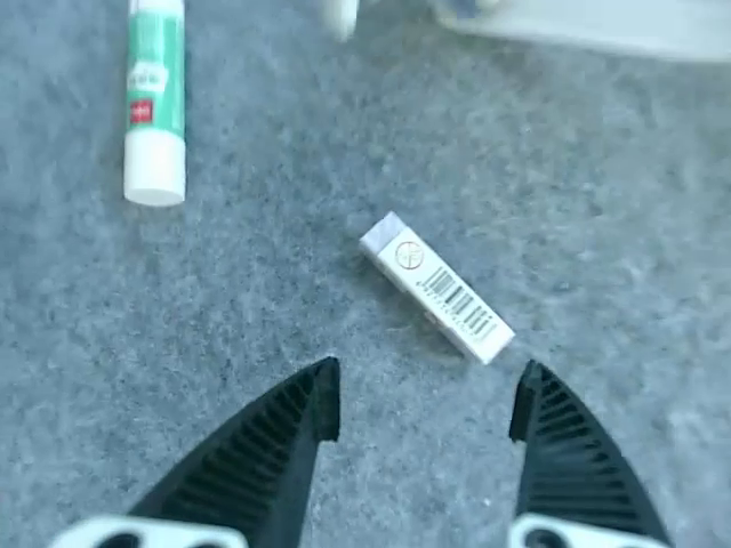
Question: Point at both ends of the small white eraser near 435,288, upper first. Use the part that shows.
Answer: 373,225 and 498,353

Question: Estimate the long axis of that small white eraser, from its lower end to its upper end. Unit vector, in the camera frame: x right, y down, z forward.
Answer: (-0.69, -0.71, 0.14)

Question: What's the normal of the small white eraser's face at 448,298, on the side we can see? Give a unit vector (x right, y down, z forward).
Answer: (0.02, -0.20, -0.98)

